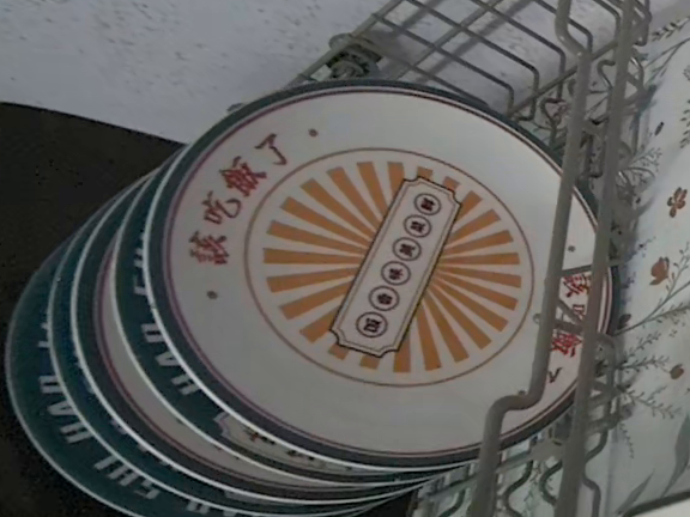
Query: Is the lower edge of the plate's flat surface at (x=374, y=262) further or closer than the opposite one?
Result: Closer
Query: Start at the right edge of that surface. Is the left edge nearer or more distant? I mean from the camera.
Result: Nearer
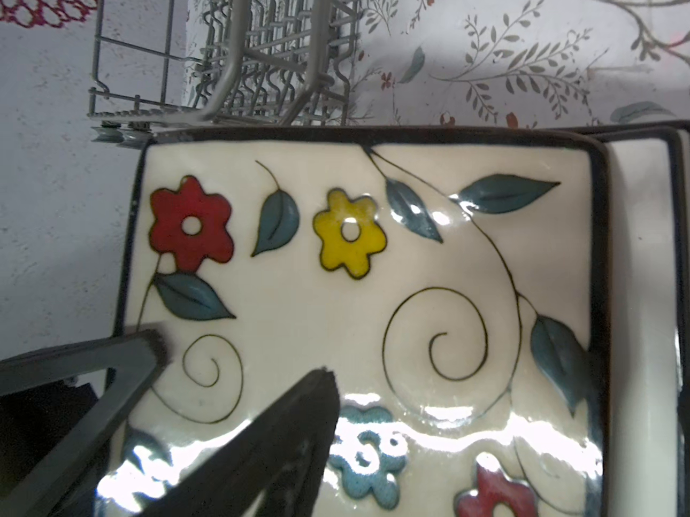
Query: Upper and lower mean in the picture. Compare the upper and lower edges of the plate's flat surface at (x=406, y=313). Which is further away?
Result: The lower edge
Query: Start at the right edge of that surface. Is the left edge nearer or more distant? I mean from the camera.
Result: More distant
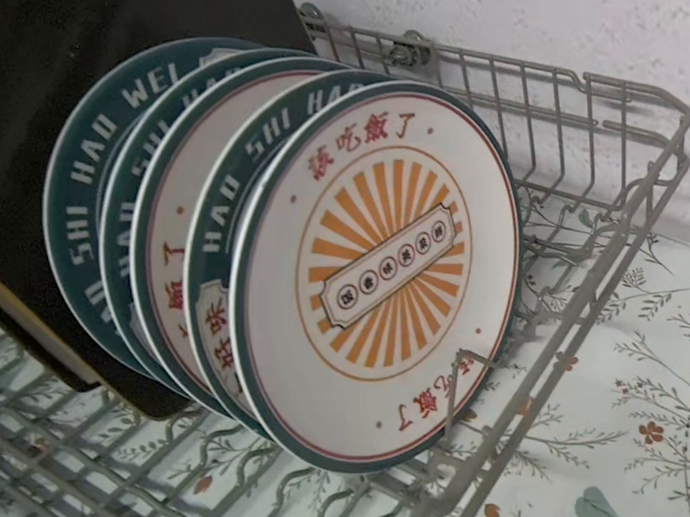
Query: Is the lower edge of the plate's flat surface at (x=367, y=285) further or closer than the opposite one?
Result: Further
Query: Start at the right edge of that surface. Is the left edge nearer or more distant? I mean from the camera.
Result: Nearer
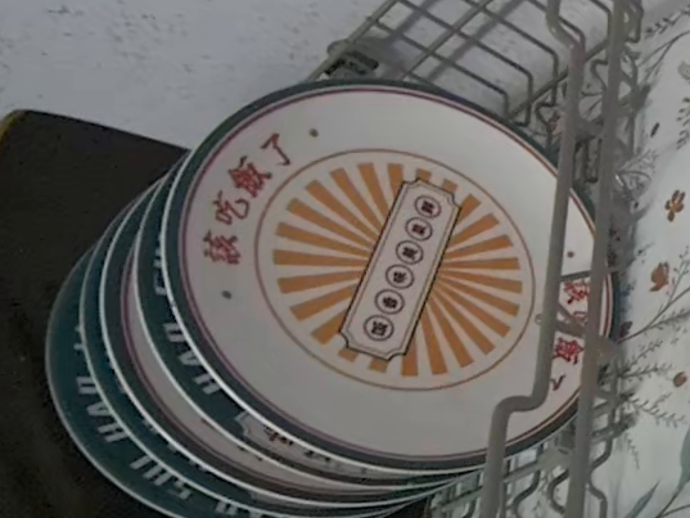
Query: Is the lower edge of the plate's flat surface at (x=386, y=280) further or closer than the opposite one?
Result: Closer
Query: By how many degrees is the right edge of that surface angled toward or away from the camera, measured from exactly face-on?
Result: Away from the camera by 20°
